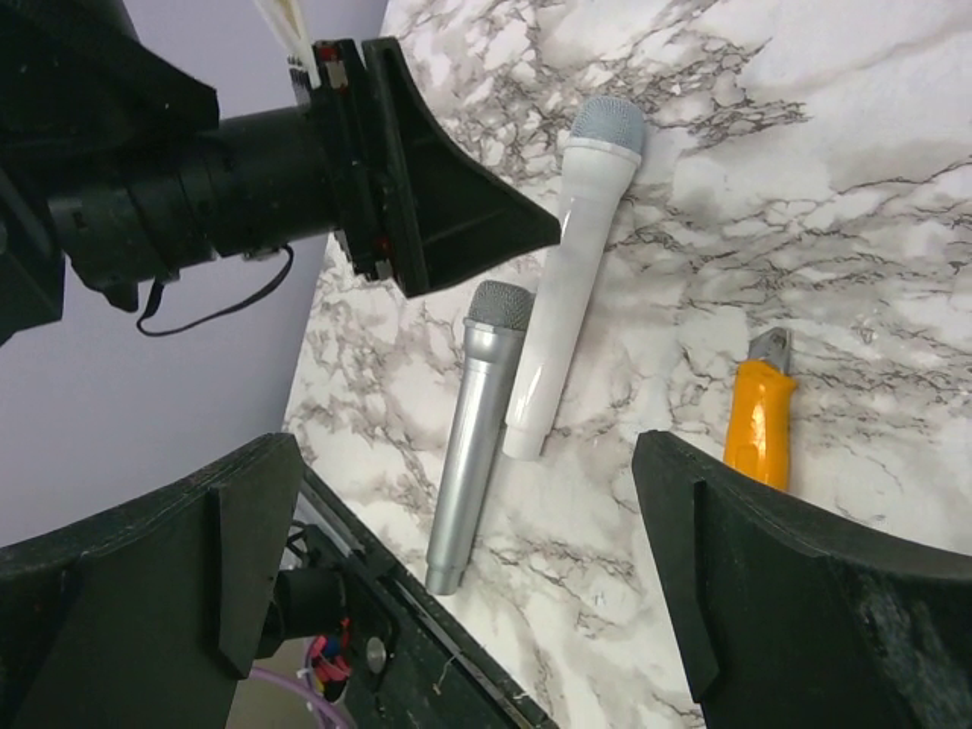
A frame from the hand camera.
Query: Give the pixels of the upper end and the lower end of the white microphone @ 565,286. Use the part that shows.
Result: 618,99 and 517,458
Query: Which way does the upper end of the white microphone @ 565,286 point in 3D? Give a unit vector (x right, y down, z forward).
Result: (0.25, -0.95, -0.18)
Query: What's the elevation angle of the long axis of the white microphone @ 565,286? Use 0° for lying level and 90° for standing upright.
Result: 3°
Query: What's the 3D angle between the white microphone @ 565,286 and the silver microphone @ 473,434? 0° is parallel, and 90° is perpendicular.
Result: 3°
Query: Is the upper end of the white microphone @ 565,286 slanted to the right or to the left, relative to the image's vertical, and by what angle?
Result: To the right by 16°
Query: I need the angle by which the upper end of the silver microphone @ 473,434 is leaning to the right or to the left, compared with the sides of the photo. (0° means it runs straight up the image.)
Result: To the right by 12°
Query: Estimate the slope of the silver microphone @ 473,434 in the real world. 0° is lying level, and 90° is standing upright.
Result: 6°
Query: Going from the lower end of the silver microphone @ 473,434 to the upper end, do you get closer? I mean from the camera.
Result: Yes
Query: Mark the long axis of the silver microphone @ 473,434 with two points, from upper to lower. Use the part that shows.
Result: 505,283 and 440,595
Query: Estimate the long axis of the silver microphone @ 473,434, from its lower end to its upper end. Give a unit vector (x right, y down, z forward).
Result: (0.20, -0.96, -0.18)
